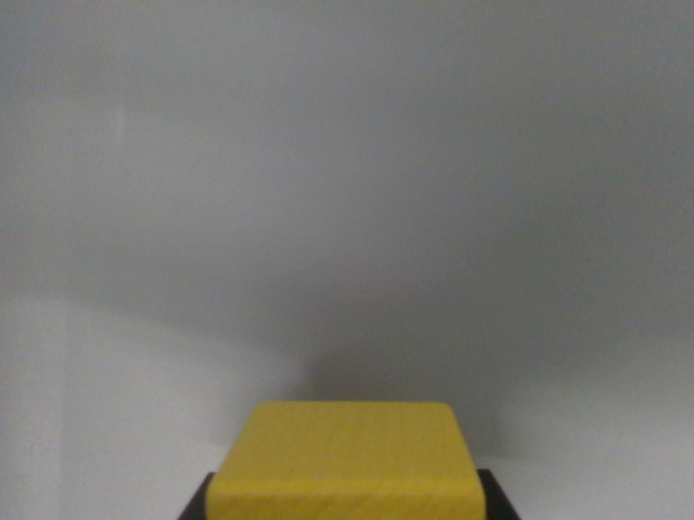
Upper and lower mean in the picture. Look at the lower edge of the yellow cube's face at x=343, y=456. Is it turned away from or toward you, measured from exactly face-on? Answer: toward
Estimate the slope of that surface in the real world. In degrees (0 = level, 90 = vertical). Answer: 83 degrees
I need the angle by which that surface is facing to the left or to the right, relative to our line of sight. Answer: 0 degrees
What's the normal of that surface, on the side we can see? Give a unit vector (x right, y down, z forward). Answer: (0.00, -0.97, -0.23)
